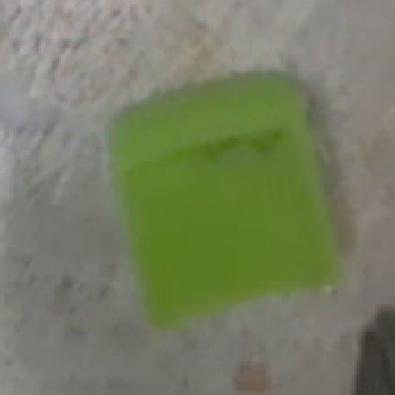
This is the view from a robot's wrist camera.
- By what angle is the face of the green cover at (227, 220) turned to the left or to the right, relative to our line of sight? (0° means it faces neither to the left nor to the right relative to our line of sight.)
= right by 5 deg
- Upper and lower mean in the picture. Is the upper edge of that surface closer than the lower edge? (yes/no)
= yes
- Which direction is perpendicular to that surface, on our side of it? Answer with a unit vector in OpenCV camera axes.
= (0.05, 0.39, -0.92)
